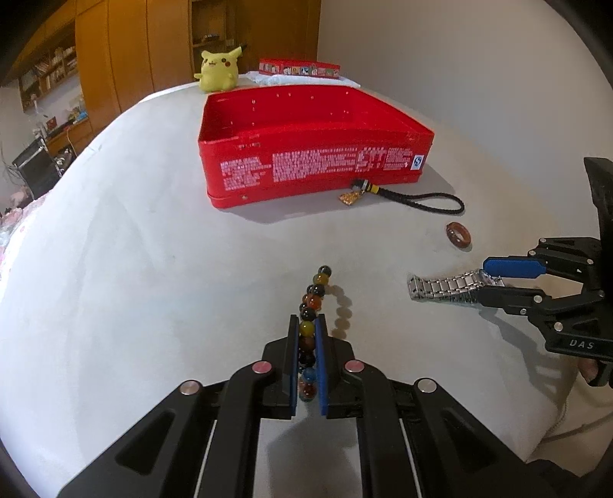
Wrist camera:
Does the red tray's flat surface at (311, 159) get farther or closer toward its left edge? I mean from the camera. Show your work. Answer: Normal (right, down, forward): x=0.31, y=0.71, z=-0.63
Result: closer
